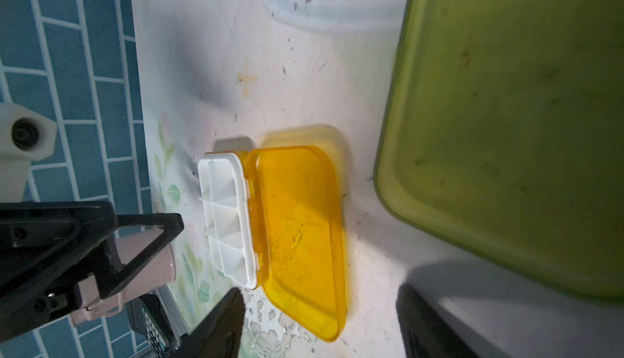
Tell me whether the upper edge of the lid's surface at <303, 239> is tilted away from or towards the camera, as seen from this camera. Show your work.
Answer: Normal (right, down, forward): [-0.64, 0.21, -0.74]
Result: towards the camera
